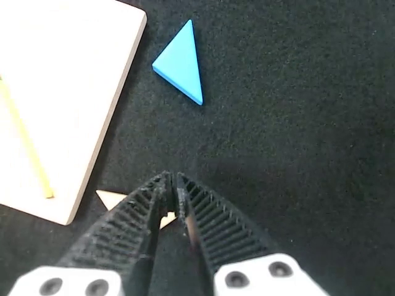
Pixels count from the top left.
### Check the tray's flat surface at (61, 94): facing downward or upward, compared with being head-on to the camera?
Upward.

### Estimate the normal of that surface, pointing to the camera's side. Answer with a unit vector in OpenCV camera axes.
[0.04, -0.09, -1.00]

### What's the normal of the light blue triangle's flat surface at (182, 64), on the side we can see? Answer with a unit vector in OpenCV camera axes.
[0.08, -0.07, -0.99]

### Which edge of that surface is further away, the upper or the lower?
The upper edge.

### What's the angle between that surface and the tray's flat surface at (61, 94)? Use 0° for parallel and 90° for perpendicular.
3°.

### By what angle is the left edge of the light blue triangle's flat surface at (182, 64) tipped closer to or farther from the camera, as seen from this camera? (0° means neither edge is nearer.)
Closer to the camera by 2°.

